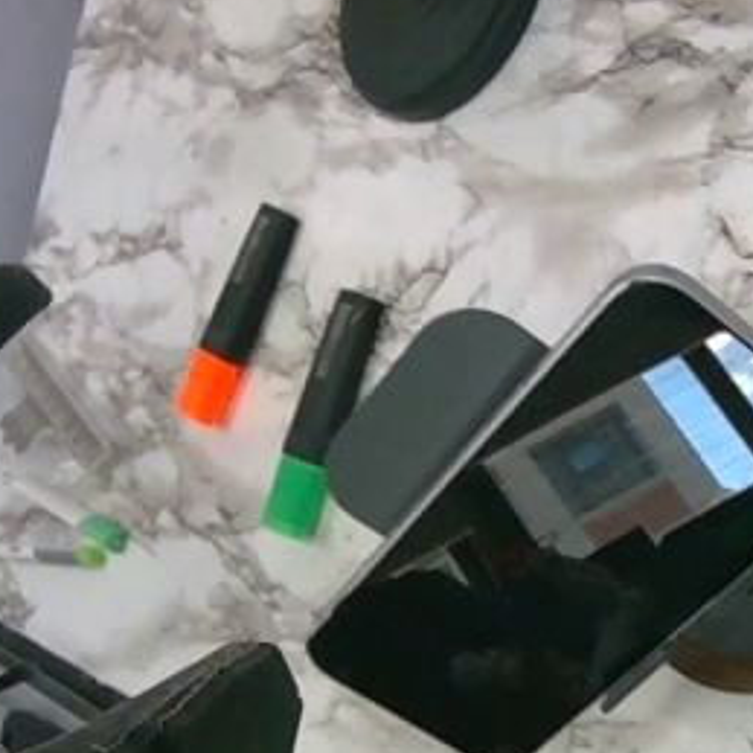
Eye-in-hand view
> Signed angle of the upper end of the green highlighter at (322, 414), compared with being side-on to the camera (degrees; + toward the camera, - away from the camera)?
4
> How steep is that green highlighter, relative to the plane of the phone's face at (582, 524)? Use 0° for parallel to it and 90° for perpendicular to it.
30°
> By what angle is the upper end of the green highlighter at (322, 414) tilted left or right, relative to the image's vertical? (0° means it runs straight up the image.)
19° right
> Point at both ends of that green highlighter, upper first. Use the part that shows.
(363, 294) and (281, 533)
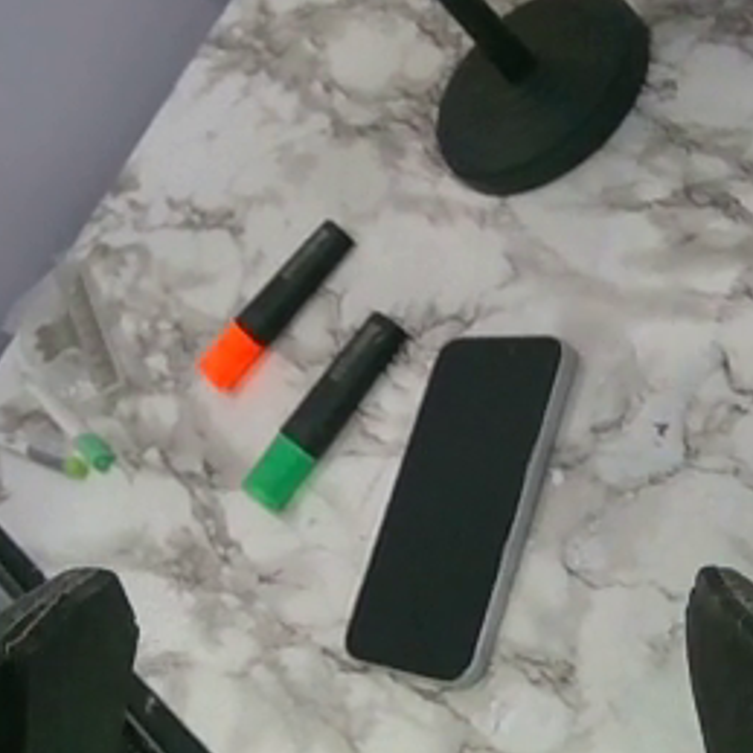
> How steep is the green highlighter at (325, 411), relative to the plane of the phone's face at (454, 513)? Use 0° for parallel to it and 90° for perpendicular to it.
3°
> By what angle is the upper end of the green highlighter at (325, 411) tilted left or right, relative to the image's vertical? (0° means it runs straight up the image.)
36° right
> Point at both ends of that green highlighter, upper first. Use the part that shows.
(391, 320) and (258, 502)
